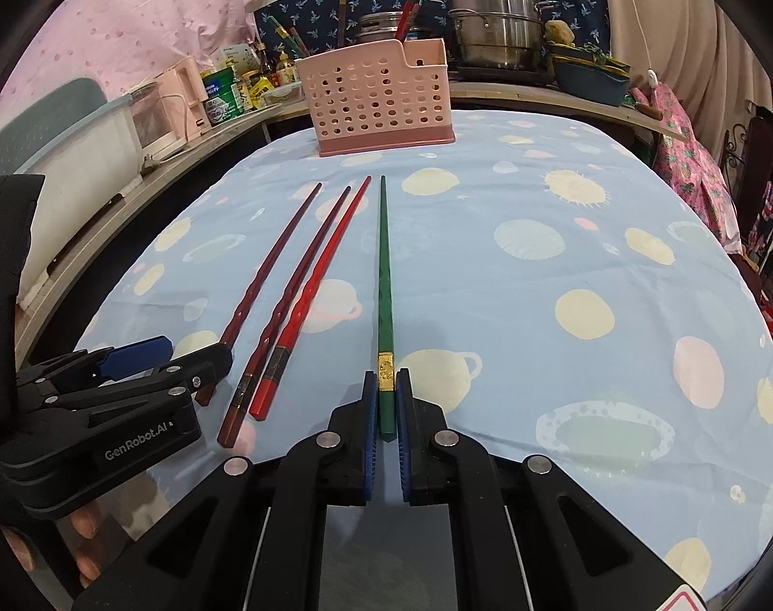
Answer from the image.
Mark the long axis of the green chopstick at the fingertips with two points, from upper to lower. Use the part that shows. (382, 176) and (387, 441)
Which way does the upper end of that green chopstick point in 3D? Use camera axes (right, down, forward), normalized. x=-0.02, y=-0.72, z=0.70
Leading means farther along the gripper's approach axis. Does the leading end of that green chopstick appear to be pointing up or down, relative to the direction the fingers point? up
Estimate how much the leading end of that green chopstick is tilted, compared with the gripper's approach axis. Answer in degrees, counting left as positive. 1
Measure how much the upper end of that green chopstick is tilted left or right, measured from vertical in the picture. 1° left
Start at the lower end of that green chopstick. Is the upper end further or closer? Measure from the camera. further
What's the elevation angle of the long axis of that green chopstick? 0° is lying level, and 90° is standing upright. 2°
